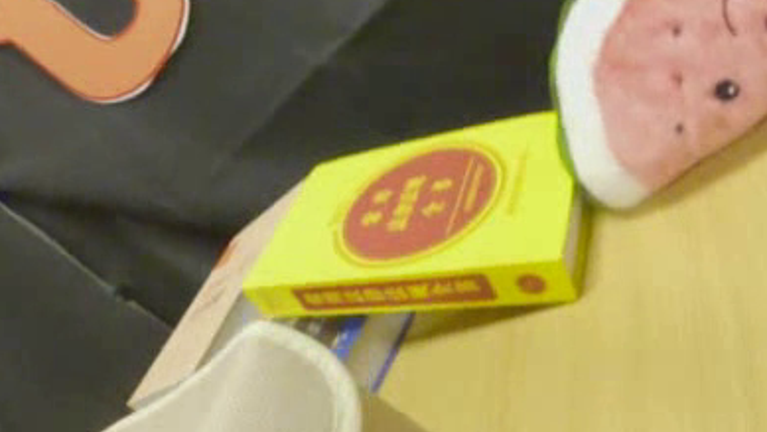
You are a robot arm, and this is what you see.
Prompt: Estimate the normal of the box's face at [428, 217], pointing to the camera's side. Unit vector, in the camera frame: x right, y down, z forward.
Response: (-0.47, -0.69, -0.55)

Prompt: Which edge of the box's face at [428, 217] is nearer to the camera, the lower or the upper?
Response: Lower.

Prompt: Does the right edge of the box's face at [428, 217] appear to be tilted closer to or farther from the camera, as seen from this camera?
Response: Closer.

